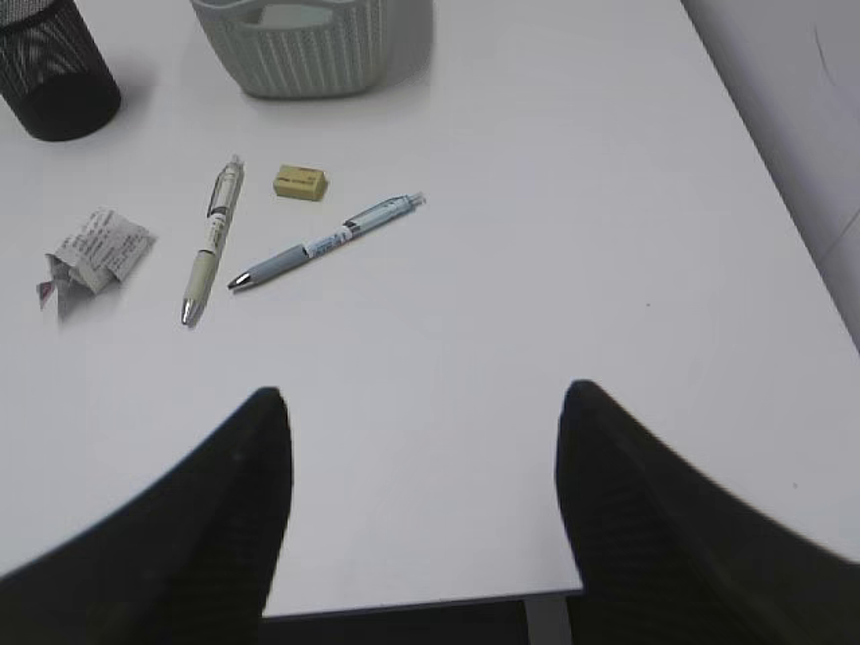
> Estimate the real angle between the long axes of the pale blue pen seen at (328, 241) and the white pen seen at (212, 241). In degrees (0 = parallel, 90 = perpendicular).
55 deg.
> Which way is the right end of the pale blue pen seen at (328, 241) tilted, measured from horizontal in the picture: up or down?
Up.
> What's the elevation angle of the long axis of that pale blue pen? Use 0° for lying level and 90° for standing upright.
0 deg.
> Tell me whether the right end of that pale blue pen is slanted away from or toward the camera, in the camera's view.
Away.
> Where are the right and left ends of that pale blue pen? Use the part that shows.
(422, 194) and (230, 290)
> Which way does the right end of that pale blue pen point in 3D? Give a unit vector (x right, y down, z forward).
[0.84, -0.48, 0.26]
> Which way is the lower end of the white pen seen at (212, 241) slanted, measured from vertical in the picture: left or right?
Left.
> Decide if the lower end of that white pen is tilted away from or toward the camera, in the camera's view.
Toward.
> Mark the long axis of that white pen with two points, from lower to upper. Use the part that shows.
(187, 326) and (237, 156)
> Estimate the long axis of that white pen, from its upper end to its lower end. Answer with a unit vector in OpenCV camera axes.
[-0.04, 0.84, -0.54]
